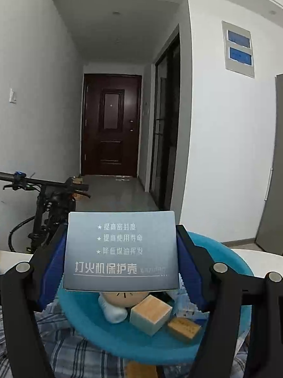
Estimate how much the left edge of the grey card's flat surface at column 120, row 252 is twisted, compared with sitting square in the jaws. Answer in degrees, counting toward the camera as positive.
-1
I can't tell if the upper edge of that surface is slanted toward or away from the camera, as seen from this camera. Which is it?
away
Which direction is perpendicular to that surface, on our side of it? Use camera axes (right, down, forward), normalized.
[0.09, -0.51, -0.85]
